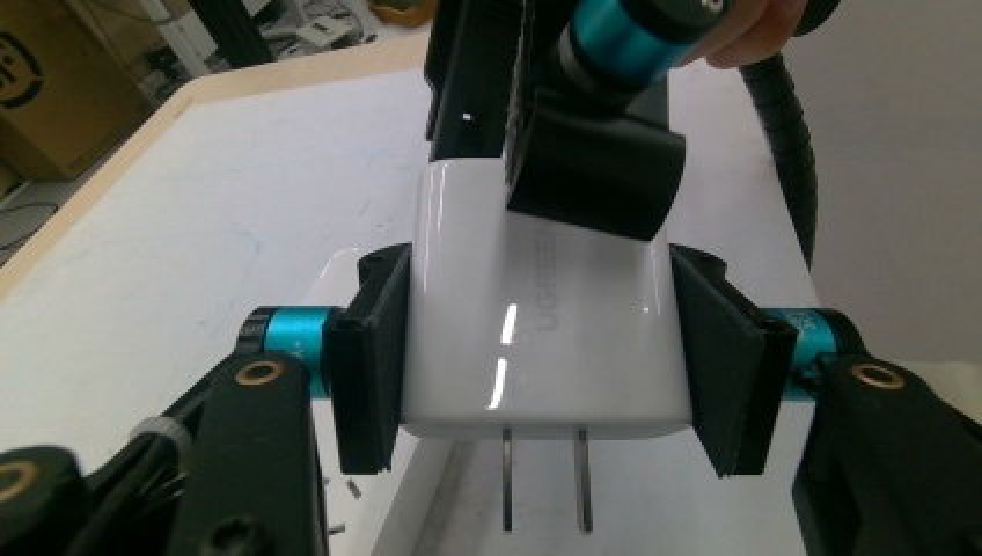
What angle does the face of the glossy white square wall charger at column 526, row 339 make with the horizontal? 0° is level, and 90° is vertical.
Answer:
27°
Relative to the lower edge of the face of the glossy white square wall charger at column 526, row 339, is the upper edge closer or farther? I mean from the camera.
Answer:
farther
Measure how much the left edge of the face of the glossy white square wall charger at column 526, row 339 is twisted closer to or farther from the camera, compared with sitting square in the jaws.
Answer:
farther by 3°
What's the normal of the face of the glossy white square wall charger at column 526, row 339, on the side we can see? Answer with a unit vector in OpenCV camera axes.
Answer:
x=-0.05, y=-0.28, z=-0.96
